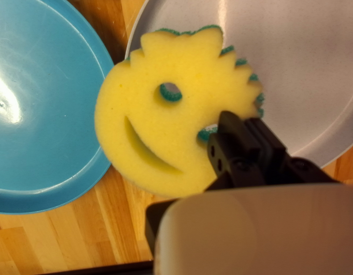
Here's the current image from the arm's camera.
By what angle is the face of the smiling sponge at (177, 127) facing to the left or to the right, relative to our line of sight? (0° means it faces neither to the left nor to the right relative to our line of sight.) 1° right
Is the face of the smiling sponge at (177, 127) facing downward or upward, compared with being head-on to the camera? Down
